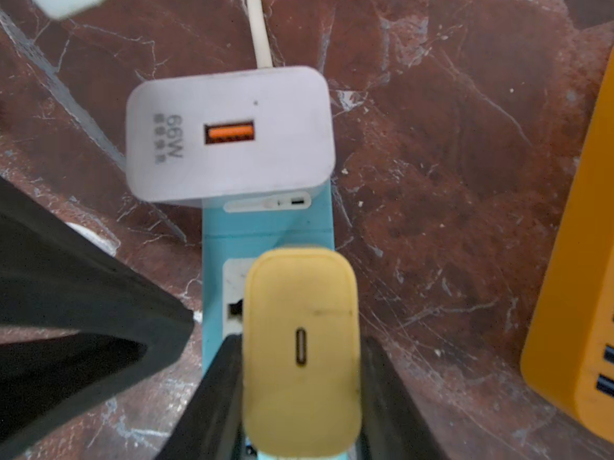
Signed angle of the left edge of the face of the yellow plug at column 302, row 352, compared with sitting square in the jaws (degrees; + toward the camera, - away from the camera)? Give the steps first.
Normal (right, down, forward): (-0.01, 0.00, -1.00)
Line between the fingertips: (1.00, 0.01, 0.02)
Result: -2
